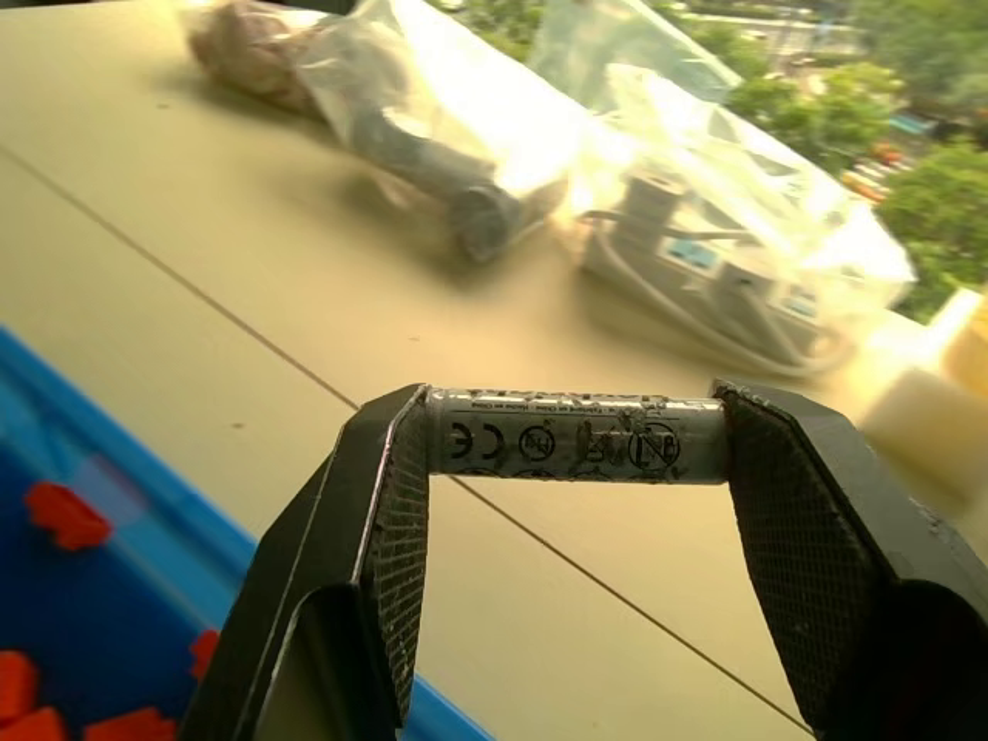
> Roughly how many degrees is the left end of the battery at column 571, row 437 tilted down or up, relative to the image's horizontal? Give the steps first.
Ends: left column 426, row 432; right column 726, row 442
Result: Up by 2°
